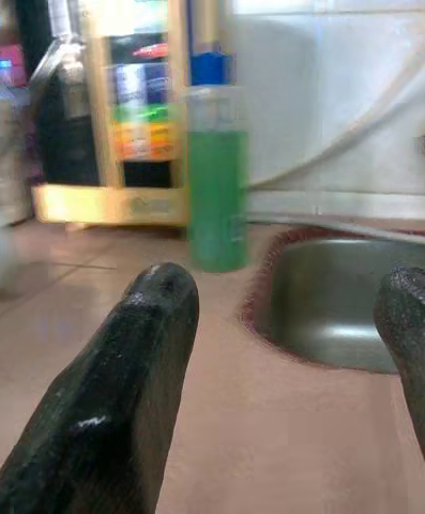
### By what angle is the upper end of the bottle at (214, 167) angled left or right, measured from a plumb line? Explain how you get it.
Ends: upper (209, 53); lower (218, 271)
Axis, lower to upper (right, down, forward): [-0.04, -0.95, -0.29]
Up: [-0.03, -0.94, -0.33]
Result: 1° left.

